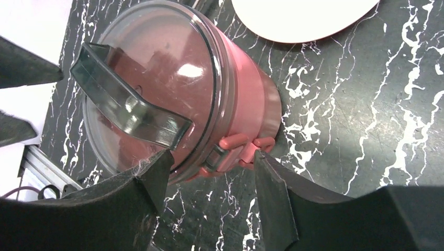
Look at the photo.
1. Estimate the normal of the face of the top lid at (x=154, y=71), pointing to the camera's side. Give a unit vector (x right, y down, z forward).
(-0.45, -0.06, -0.89)
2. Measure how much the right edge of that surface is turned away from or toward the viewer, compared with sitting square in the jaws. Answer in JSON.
{"direction": "toward", "degrees": 28}
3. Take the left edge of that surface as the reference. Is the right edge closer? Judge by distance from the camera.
Yep
